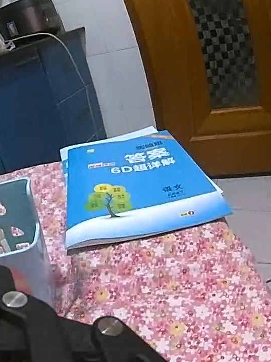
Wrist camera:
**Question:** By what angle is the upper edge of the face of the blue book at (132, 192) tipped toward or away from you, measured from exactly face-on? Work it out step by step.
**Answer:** Normal (right, down, forward): (-0.07, -0.89, -0.46)
Result: away by 61°

